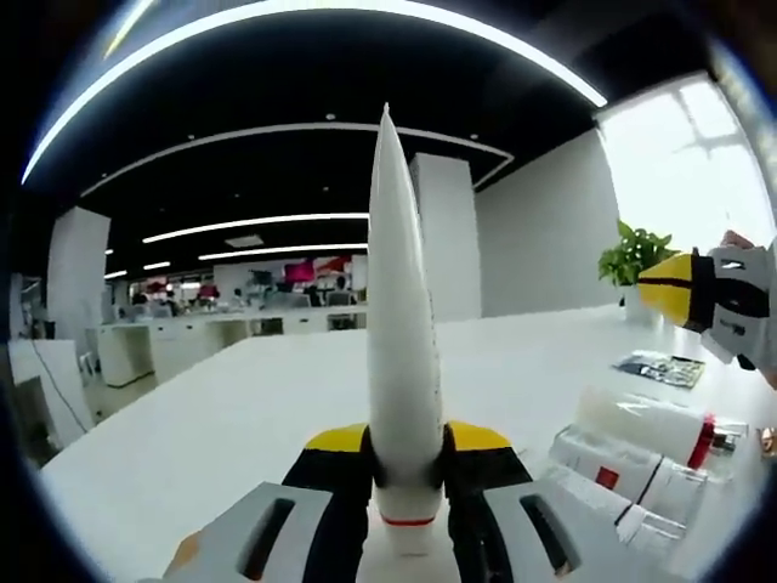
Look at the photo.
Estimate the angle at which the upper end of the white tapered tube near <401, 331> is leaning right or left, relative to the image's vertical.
4 deg left

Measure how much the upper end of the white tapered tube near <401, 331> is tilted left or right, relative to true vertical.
1 deg left

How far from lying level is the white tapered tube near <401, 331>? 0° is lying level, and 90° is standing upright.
87 deg

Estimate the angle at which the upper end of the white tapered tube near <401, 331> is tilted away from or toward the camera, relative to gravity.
3 deg away

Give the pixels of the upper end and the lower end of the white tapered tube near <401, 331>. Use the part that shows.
<387, 106> and <415, 553>

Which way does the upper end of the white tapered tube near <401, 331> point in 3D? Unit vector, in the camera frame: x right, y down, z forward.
x=-0.06, y=-1.00, z=0.06

